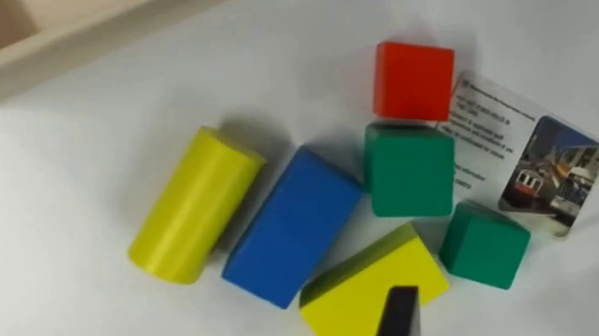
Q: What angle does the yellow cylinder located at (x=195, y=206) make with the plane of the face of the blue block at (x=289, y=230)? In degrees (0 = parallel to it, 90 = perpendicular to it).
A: 2 deg.
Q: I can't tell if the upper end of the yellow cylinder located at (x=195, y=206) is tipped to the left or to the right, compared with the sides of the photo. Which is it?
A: Right.
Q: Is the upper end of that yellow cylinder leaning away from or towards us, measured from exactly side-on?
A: Towards.
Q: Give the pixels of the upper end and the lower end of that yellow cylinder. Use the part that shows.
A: (x=232, y=138) and (x=157, y=277)
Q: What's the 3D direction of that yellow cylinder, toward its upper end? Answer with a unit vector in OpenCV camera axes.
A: (0.47, -0.87, -0.11)
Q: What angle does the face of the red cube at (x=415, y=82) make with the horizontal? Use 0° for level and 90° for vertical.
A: 1 deg.
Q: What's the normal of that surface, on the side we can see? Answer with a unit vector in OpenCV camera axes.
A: (-0.01, 0.17, -0.99)
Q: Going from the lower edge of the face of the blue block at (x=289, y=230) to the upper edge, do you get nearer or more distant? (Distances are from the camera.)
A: Nearer.
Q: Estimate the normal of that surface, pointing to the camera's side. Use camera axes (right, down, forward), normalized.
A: (-0.06, 0.13, -0.99)
